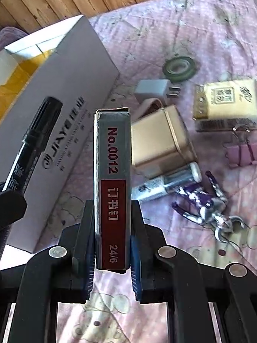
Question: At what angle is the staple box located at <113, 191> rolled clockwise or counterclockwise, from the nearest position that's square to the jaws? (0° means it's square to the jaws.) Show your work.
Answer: Ends: upper <115, 107>; lower <110, 273>
Axis, lower to upper (right, down, forward): [0.03, -1.00, -0.08]
Fingers: [-0.07, -0.36, 0.93]
Result: 1 degree clockwise.

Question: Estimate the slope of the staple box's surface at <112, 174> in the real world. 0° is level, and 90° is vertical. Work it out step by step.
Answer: Normal (right, down, forward): [0.06, 0.09, -0.99]
Up: [-0.40, -0.46, -0.79]
Result: 44 degrees.

